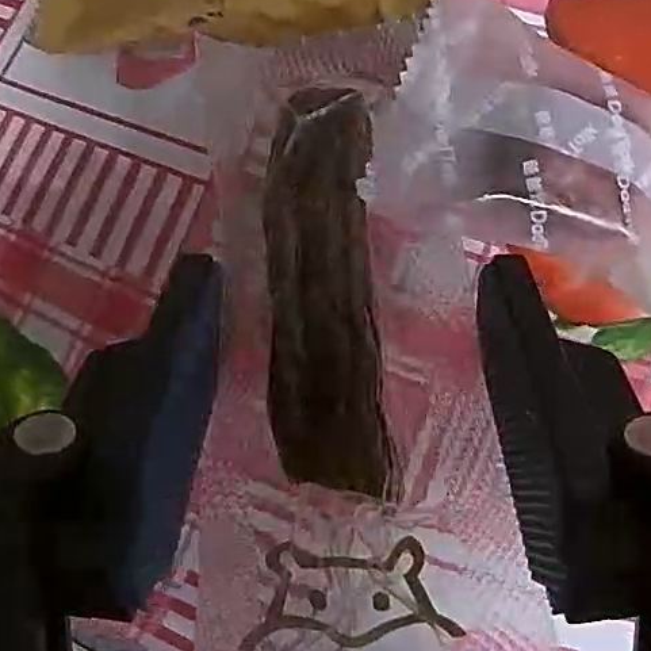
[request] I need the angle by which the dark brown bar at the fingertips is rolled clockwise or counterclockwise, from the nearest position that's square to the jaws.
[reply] 5 degrees counterclockwise.
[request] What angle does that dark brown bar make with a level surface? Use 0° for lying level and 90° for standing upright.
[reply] 6 degrees.
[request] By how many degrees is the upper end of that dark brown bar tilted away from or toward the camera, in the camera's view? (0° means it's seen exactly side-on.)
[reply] 7 degrees away.
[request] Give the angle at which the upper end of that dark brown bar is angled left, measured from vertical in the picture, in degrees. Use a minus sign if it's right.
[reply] 4
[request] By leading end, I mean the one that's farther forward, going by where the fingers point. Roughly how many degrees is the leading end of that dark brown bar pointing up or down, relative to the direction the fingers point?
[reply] 53 degrees up.
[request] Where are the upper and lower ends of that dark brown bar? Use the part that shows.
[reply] (309, 87) and (337, 506)
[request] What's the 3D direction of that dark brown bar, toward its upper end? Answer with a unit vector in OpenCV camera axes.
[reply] (-0.07, -1.00, 0.08)
